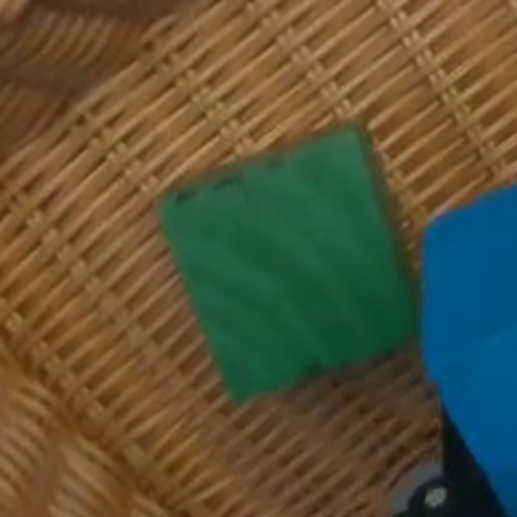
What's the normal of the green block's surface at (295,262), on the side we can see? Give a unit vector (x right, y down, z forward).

[-0.12, 0.13, -0.98]

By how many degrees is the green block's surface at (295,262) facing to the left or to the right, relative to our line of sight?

6 degrees left

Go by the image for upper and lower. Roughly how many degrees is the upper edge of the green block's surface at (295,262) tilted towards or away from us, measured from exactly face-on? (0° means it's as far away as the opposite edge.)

8 degrees towards

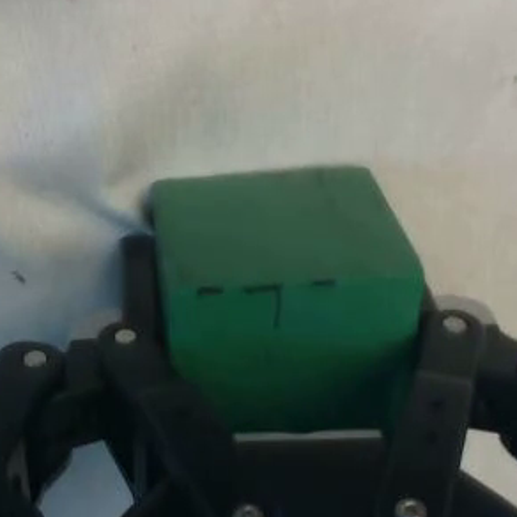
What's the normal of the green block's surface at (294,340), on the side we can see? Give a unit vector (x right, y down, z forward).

[0.02, 0.47, -0.88]

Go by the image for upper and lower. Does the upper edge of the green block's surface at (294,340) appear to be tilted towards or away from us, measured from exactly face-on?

towards

